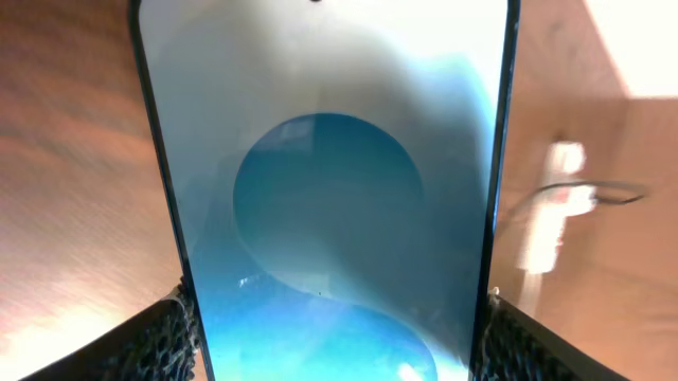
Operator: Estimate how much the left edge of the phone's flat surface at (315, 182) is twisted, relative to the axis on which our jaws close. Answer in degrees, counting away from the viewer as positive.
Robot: 1
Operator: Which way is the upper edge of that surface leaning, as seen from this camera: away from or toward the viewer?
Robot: Toward.
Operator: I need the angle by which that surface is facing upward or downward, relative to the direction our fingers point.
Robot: Up by 8°.
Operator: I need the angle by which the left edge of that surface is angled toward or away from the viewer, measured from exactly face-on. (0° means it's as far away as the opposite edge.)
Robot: Away by 5°.
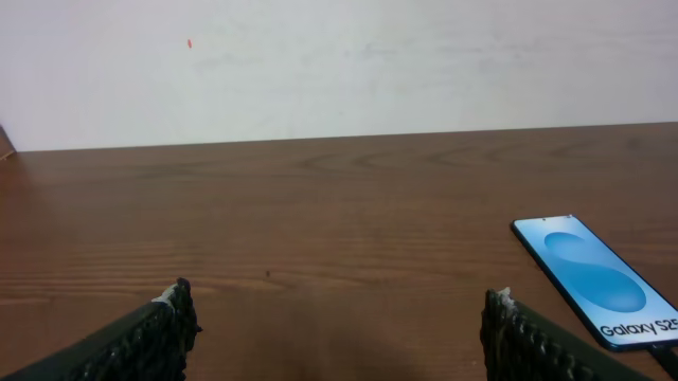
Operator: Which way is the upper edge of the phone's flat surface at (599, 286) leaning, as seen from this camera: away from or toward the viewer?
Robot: Away.
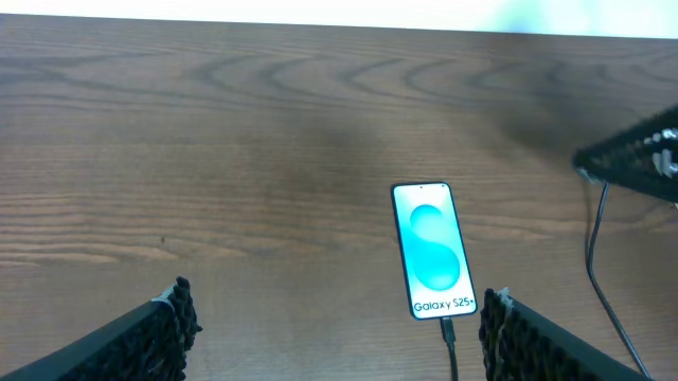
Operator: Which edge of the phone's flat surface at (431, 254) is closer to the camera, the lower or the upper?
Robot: Lower.
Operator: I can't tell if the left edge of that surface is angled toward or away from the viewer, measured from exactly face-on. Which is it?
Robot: Toward.
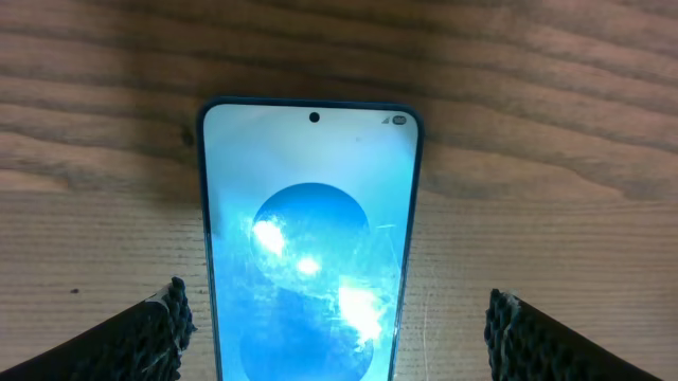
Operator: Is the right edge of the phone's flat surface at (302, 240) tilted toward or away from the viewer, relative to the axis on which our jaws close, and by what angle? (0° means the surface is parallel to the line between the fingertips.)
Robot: Away by 6°.
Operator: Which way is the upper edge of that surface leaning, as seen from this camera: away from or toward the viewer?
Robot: Toward.
